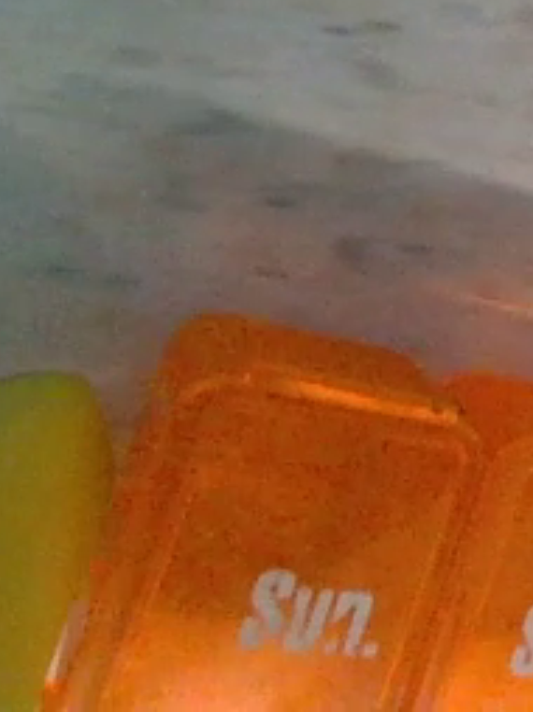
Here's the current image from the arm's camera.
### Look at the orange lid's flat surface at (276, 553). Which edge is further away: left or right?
right

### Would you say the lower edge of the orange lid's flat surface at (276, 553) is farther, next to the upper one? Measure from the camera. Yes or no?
yes

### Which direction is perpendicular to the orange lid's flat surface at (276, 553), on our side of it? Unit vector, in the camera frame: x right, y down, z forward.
x=0.12, y=0.30, z=-0.95

